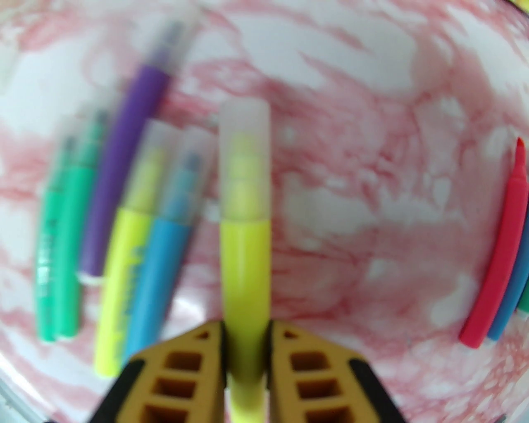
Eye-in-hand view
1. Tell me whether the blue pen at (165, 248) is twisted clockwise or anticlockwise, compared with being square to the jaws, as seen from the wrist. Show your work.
Ends: upper (205, 130); lower (136, 365)
Axis, lower to upper (right, down, forward): [0.33, -0.94, -0.03]
Fingers: [-0.05, -0.49, 0.87]
Result: Clockwise.
